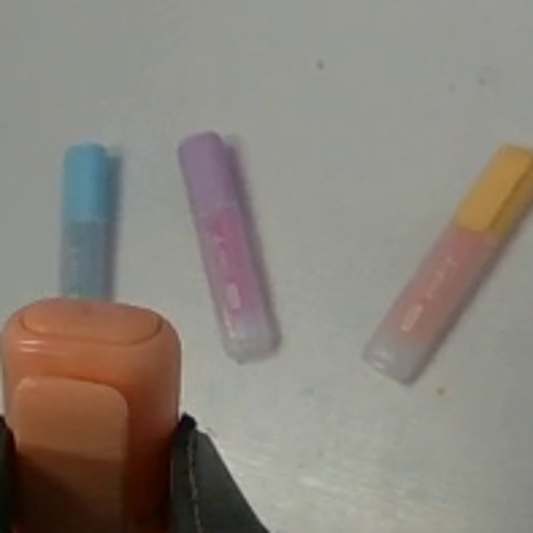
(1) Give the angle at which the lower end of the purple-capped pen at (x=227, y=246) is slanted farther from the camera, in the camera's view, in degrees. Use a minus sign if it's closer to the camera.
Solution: -22
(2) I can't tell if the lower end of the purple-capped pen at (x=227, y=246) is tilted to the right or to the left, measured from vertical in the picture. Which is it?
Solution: right
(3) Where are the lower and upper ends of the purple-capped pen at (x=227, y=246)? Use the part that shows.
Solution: (x=254, y=358) and (x=199, y=133)
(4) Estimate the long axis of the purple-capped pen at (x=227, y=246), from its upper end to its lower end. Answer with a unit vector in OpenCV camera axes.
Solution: x=0.23, y=0.91, z=-0.35
